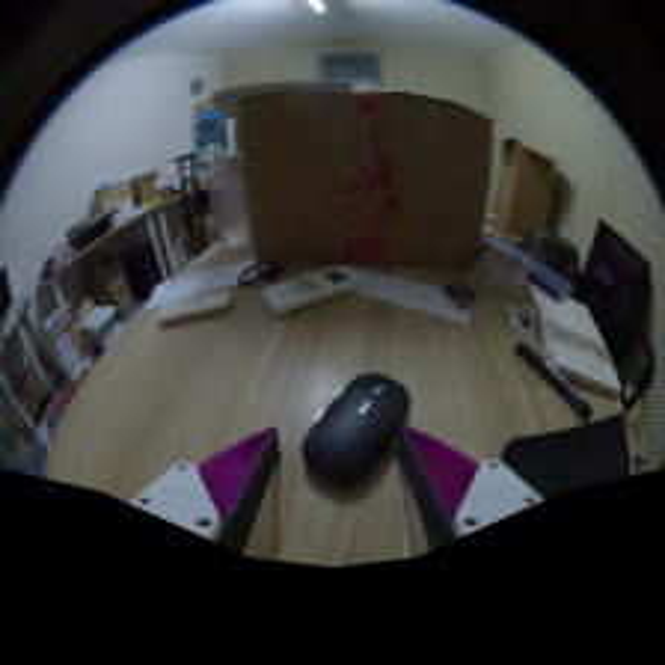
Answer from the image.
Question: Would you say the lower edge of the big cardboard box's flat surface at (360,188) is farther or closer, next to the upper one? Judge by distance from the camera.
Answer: Farther

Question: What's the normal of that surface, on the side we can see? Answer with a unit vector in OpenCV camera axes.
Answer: x=-0.03, y=0.66, z=-0.75

